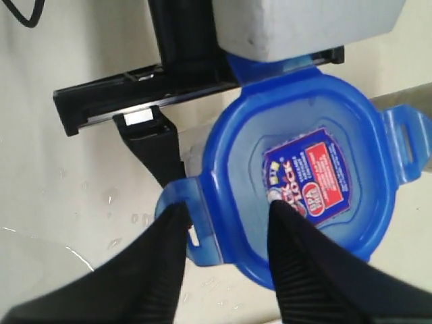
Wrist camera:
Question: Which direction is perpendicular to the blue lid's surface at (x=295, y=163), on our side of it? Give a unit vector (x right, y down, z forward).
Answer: x=0.42, y=0.05, z=-0.90

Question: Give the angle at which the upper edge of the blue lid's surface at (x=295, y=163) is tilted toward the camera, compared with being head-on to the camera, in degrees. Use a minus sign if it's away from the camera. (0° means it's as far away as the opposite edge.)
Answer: 4

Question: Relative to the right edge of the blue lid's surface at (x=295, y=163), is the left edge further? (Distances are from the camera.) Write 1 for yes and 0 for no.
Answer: 0

